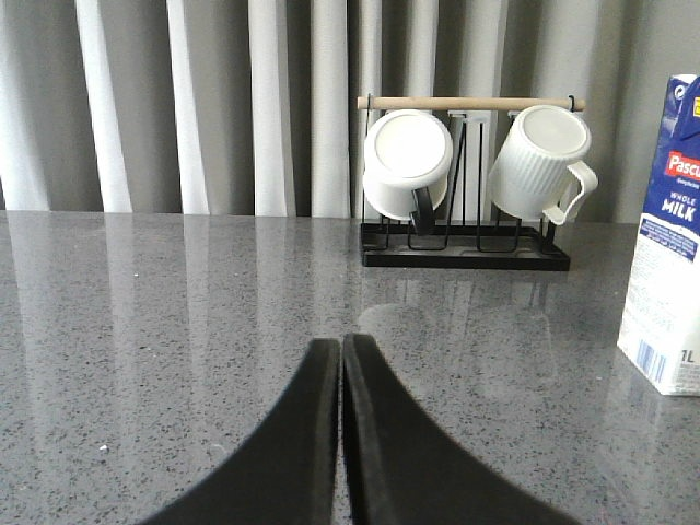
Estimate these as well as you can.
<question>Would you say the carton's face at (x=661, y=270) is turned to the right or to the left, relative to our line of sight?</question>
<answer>left</answer>
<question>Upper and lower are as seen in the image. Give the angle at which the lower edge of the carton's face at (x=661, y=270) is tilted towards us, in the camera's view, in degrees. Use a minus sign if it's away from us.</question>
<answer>6</answer>
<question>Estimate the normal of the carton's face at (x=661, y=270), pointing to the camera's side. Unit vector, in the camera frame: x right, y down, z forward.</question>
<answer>x=-1.00, y=-0.07, z=-0.06</answer>
